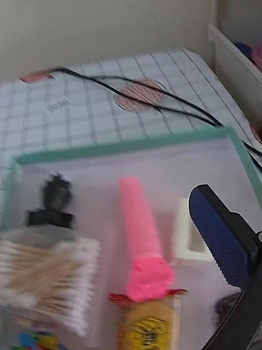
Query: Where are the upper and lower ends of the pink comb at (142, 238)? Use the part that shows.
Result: (127, 176) and (155, 299)
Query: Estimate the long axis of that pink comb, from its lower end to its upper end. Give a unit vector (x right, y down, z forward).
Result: [-0.19, -0.69, 0.70]
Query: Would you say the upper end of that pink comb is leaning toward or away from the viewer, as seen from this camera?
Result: away from the viewer
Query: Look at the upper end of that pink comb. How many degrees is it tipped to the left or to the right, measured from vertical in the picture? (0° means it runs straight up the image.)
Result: to the left by 13 degrees
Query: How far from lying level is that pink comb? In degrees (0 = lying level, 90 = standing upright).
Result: 13 degrees
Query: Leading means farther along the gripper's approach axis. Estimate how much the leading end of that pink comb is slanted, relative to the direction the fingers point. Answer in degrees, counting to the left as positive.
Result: 2
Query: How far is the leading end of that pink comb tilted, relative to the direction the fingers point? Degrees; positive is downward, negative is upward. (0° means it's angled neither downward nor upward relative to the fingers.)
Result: -14
